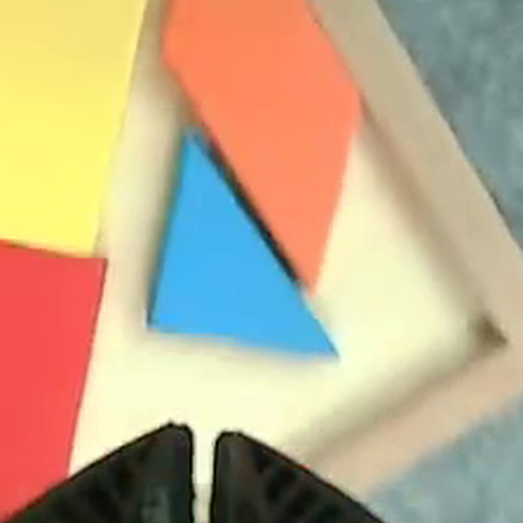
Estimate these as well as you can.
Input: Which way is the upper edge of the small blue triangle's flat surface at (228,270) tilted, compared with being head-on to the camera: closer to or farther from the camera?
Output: Closer.
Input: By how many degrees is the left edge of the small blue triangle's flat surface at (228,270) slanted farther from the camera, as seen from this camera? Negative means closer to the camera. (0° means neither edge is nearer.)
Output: -6
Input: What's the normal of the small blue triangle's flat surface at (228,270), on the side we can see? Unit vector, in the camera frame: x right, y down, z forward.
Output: (0.12, 0.19, -0.97)
